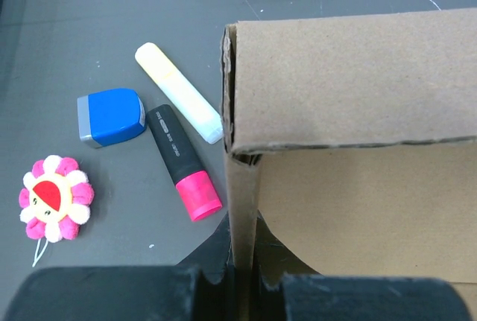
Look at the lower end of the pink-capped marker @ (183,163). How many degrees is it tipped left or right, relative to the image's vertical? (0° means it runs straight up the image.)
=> right by 24 degrees
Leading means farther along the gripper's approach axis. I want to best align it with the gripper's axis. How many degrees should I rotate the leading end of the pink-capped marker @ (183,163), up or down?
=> turn it down by 21 degrees
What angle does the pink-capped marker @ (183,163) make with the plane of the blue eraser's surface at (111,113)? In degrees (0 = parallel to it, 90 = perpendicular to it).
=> 5 degrees
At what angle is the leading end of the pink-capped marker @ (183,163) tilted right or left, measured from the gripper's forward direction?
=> left by 28 degrees
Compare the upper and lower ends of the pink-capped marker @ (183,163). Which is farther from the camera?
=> upper
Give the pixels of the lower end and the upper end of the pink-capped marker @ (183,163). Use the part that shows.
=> (207,216) and (158,107)
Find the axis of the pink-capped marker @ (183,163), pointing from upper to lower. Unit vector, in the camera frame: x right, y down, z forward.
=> [0.43, 0.82, -0.37]
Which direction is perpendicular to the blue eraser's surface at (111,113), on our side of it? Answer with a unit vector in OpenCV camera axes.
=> [-0.01, -0.32, -0.95]
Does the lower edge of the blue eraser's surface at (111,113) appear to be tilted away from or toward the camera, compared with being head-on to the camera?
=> toward
